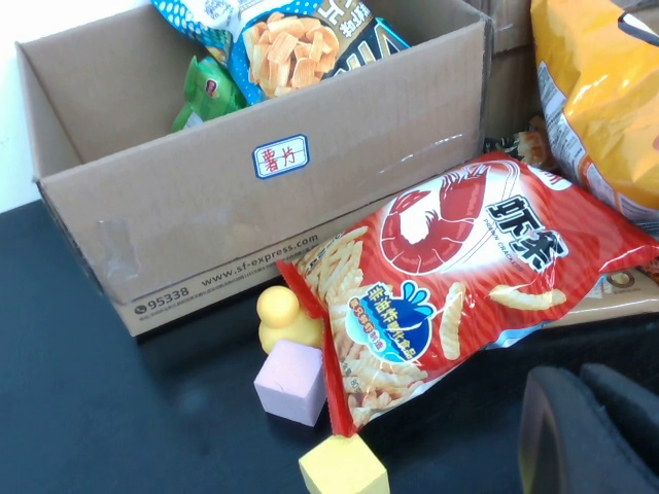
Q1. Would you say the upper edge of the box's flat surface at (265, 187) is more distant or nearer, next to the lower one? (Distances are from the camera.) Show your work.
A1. Normal (right, down, forward): [0.42, 0.60, -0.68]
Result: nearer

